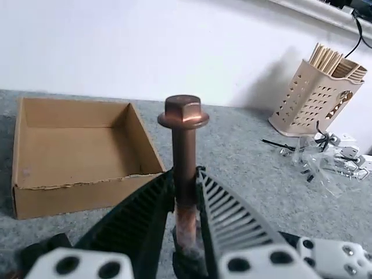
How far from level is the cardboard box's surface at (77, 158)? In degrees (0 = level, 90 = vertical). 2 degrees
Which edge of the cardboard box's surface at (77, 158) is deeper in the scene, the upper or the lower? the upper edge
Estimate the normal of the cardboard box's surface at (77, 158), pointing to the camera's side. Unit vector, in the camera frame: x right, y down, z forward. (0.30, -0.82, -0.49)
